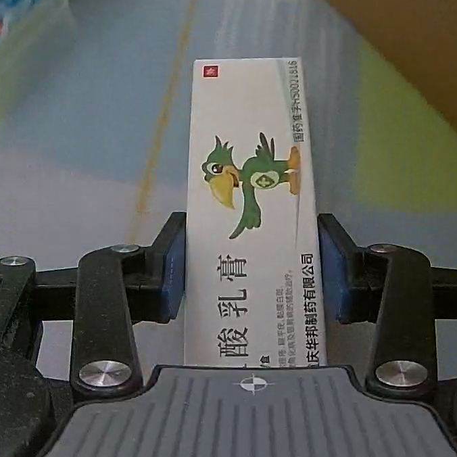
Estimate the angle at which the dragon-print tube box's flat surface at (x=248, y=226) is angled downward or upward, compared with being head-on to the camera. 18° up
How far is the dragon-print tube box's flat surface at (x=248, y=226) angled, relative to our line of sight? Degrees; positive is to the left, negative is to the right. 3
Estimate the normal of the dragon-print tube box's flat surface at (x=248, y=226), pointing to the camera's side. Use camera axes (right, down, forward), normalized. [-0.08, -0.30, -0.95]
